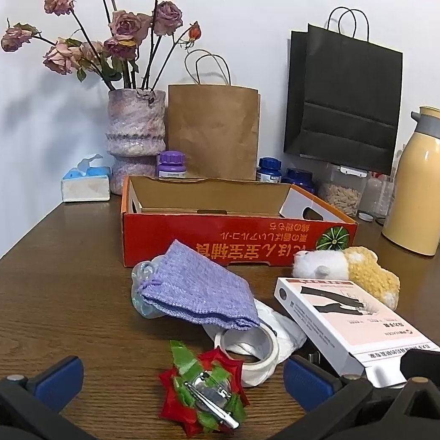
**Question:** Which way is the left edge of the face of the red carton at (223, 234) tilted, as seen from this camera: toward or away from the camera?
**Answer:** Toward.

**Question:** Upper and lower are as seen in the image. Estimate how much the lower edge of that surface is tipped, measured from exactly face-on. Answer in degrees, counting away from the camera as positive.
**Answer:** 25

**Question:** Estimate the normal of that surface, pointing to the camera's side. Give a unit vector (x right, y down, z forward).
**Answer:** x=0.24, y=0.36, z=-0.90

